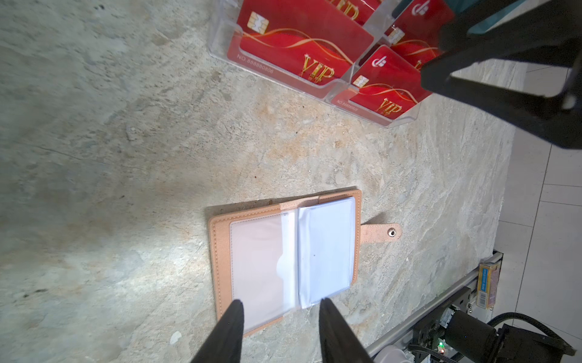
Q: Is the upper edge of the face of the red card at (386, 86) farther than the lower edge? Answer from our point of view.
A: No
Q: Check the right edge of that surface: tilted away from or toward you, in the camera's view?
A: Away
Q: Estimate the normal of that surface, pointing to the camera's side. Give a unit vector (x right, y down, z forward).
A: x=0.14, y=0.90, z=-0.41
